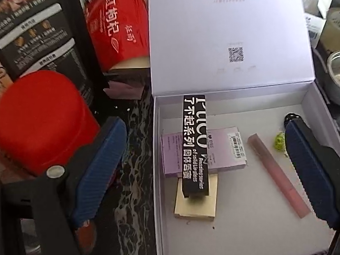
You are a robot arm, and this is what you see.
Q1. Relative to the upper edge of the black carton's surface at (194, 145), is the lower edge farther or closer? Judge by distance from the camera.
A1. Closer

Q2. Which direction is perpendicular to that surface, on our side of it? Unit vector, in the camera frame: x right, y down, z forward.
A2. x=-0.06, y=-0.49, z=-0.87

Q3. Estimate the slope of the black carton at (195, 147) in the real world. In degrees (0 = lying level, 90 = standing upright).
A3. 1°

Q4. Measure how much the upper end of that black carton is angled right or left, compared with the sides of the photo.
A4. 0°

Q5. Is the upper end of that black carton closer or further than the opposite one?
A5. Further

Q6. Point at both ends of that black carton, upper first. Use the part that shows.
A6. (195, 95) and (195, 200)

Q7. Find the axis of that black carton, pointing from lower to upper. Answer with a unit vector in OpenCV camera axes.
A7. x=0.06, y=-0.87, z=0.49

